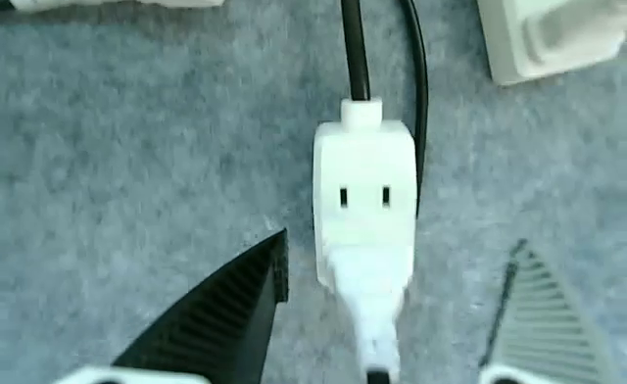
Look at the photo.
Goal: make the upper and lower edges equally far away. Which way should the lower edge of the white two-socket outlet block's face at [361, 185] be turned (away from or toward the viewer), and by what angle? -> turn it toward the viewer by 8°
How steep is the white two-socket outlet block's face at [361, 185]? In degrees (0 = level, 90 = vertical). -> 2°
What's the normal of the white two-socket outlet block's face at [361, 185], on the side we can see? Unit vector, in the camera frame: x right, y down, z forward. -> [-0.04, 0.15, -0.99]
